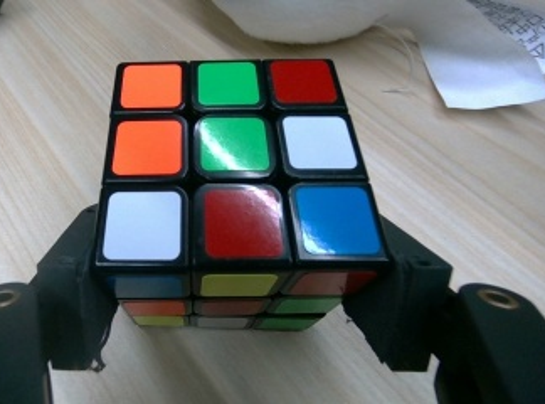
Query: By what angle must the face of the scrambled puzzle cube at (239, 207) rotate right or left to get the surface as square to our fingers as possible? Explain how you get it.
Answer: Normal (right, down, forward): [0.16, -0.45, -0.88]
Fingers: [-0.20, -0.31, 0.93]
Result: Turn it 3 degrees right
